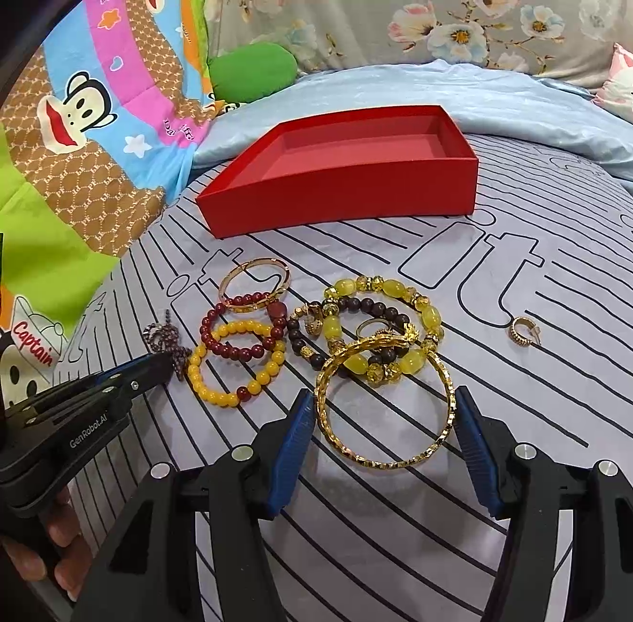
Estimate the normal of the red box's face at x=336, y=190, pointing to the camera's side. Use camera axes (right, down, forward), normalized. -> (-0.17, 0.79, -0.59)
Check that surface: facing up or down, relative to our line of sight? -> down
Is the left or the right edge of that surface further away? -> left
